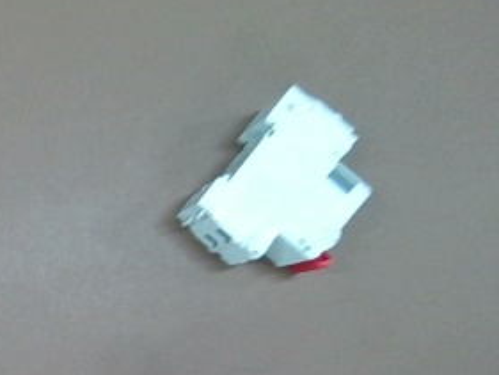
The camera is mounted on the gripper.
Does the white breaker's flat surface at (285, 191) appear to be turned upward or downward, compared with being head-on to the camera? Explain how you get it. Normal (right, down, forward): x=0.37, y=-0.19, z=-0.91
Result: Up.
